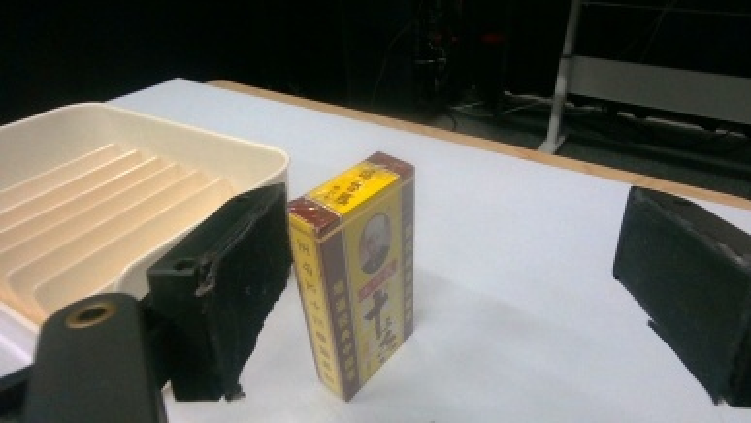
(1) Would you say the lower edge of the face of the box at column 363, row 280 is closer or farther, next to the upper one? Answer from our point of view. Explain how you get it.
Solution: Normal (right, down, forward): x=0.73, y=0.40, z=-0.56
Result: Farther.
